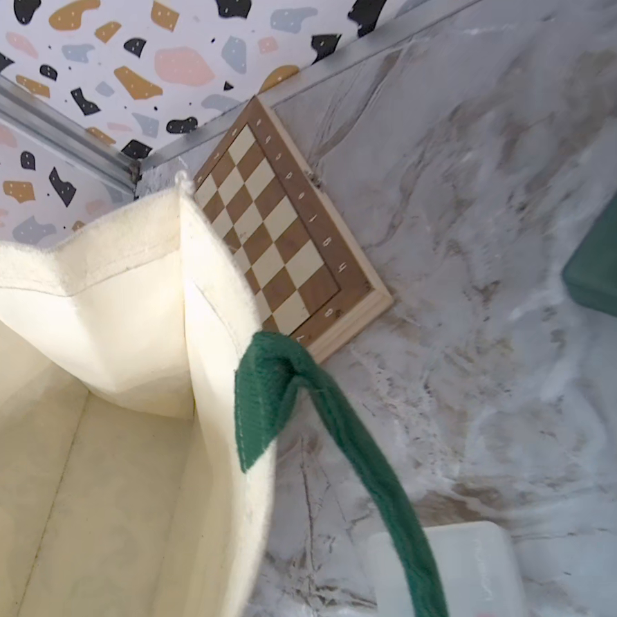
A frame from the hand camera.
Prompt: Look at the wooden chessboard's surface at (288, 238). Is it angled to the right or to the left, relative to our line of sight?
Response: left

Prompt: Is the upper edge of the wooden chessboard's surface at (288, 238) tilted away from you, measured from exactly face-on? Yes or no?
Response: yes

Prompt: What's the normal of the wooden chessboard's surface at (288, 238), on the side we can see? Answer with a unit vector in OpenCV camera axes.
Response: (-0.56, -0.33, -0.76)

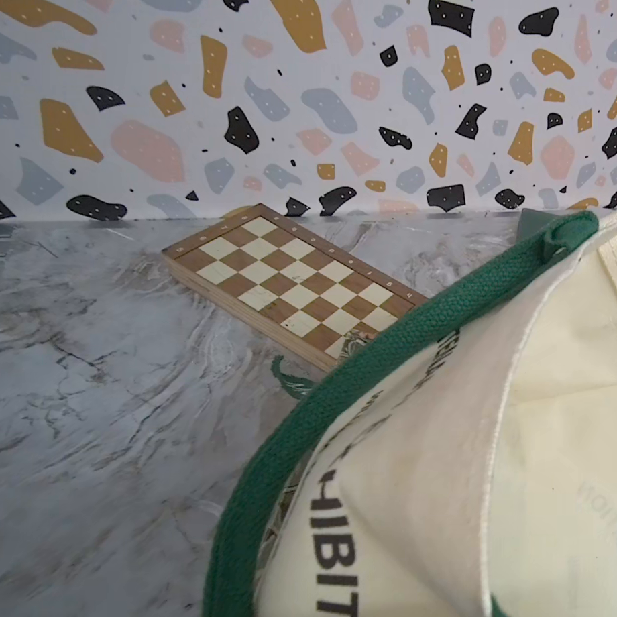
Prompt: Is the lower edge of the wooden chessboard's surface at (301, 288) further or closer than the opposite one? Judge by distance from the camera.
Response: closer

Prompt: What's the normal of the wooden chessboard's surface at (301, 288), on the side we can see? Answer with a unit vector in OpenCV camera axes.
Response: (-0.11, -0.73, -0.67)

